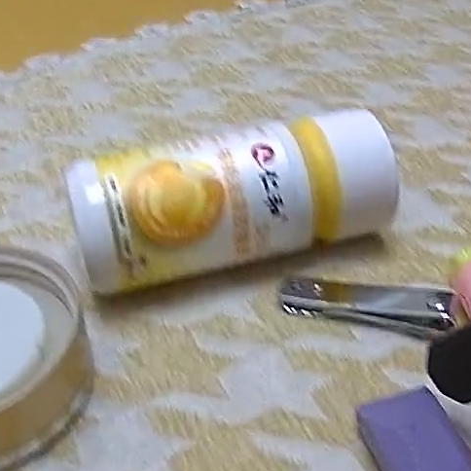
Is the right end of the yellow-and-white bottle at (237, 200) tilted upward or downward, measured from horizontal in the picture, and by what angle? 14 degrees up.
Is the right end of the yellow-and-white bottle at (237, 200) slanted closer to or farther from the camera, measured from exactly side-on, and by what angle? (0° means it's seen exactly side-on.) 15 degrees farther.
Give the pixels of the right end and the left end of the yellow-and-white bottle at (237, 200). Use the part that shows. (396, 162) and (78, 242)
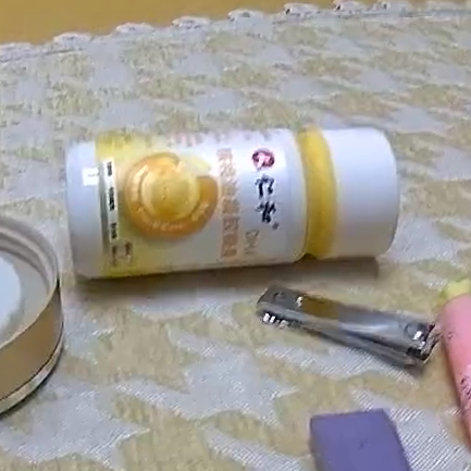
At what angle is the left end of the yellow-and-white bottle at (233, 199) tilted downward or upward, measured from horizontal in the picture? 3 degrees down.
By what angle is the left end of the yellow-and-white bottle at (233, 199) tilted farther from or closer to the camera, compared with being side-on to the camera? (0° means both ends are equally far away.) 11 degrees closer.
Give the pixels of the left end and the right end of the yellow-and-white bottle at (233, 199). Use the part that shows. (67, 212) and (399, 192)
